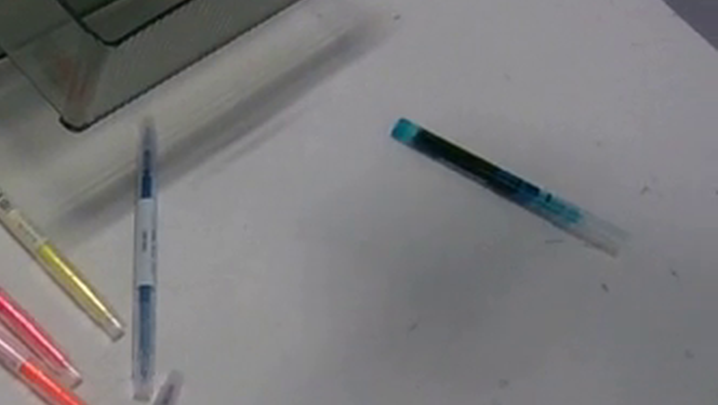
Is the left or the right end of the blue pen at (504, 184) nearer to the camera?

the left end

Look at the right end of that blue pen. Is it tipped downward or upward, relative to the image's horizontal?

downward

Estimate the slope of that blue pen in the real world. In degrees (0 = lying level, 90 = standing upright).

1°

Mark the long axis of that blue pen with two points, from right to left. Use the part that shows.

(623, 245) and (394, 126)

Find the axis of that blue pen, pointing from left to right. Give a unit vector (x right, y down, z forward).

[0.84, 0.47, 0.26]

